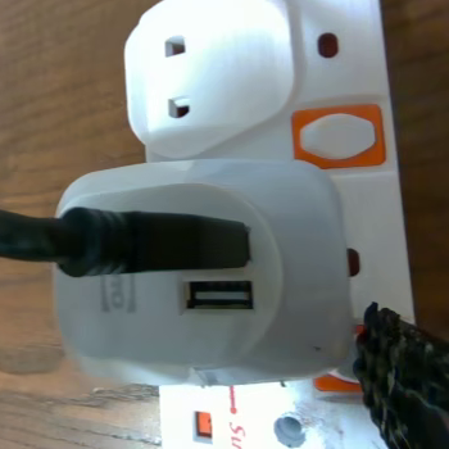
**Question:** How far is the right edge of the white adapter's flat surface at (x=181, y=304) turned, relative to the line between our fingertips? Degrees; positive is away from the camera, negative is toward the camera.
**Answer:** -26

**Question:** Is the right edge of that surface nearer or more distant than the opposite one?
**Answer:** nearer

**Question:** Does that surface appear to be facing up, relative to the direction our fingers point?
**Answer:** yes

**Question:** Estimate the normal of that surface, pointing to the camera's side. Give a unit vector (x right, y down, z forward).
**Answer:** (-0.25, -0.03, -0.97)

